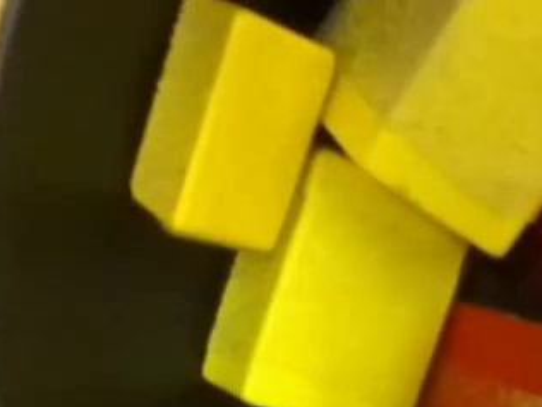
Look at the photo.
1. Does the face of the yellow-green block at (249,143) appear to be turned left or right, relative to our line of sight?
Right.
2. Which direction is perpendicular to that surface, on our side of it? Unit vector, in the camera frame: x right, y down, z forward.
[0.51, 0.23, -0.83]
